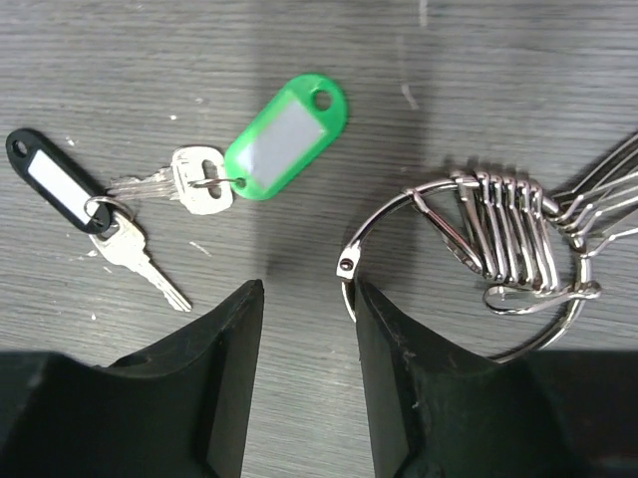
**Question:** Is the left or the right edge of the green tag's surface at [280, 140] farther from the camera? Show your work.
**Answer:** Normal (right, down, forward): (-0.16, 0.44, -0.88)
Result: The left edge

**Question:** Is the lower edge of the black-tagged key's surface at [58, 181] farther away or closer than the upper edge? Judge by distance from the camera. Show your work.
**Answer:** Normal (right, down, forward): (-0.23, 0.42, -0.88)
Result: Farther away

